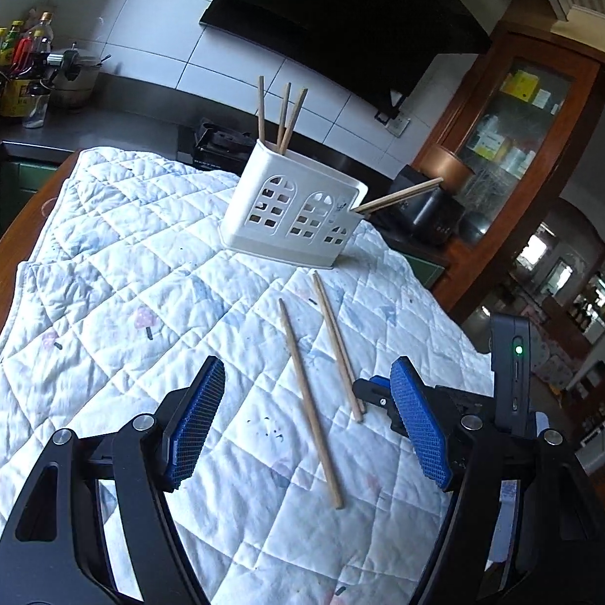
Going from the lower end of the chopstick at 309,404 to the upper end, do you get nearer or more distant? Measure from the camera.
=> more distant
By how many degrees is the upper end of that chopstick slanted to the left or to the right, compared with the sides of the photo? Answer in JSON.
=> {"direction": "left", "degrees": 16}
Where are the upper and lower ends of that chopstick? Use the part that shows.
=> 280,298 and 341,508
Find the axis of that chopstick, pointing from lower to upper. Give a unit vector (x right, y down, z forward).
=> (-0.23, -0.68, 0.69)
